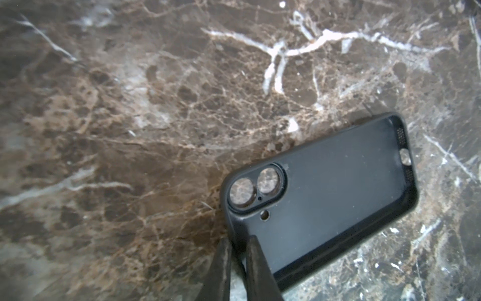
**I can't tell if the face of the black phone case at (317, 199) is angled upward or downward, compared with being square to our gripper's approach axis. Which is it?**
Up

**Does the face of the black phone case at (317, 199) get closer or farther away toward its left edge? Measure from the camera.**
Closer

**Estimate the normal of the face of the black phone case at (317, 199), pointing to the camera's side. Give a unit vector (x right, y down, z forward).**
x=0.25, y=-0.01, z=-0.97

